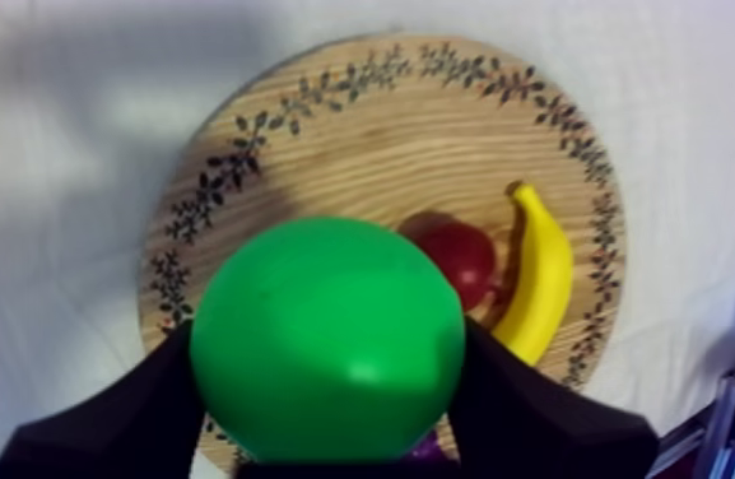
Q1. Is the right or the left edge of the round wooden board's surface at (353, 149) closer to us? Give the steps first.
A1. Normal (right, down, forward): (0.25, 0.37, -0.89)
Result: the left edge

